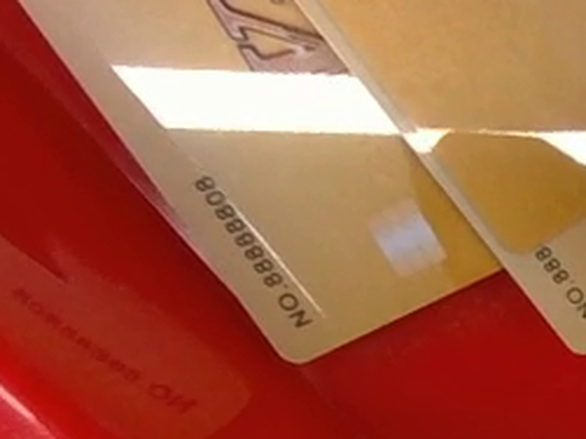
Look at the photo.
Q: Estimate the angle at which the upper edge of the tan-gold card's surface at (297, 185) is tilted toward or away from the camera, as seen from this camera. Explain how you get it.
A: Normal (right, down, forward): x=-0.22, y=0.05, z=-0.97
Result: 1° toward
